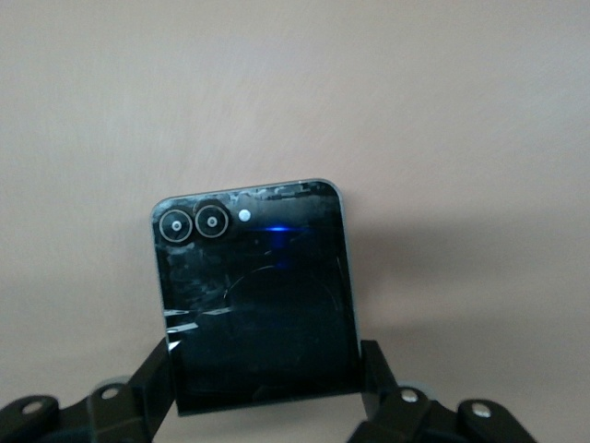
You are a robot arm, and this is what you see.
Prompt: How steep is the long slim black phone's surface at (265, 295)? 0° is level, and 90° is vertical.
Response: 4°.

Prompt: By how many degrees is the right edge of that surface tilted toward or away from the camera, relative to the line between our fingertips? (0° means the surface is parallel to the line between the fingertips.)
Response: 2° away from the camera.

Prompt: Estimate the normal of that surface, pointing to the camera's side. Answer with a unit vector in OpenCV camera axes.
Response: x=0.03, y=0.02, z=-1.00

